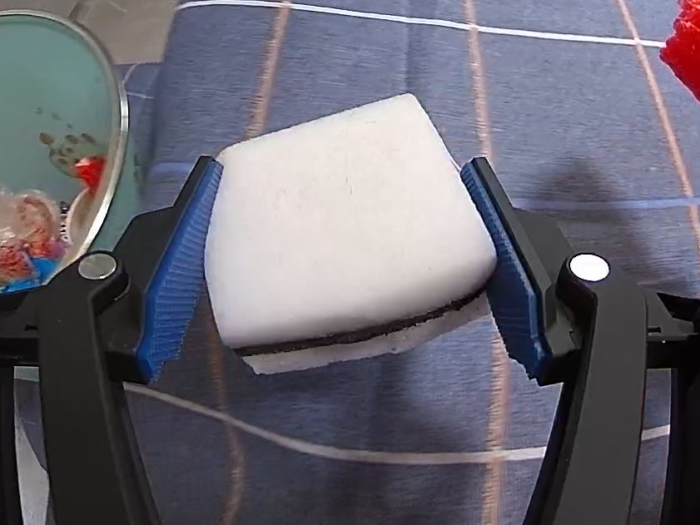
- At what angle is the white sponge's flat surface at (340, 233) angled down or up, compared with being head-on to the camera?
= 33 deg up.
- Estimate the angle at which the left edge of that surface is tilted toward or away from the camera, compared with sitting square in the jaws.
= 7 deg away.
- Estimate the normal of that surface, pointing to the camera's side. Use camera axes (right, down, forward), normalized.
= (-0.10, -0.49, -0.87)
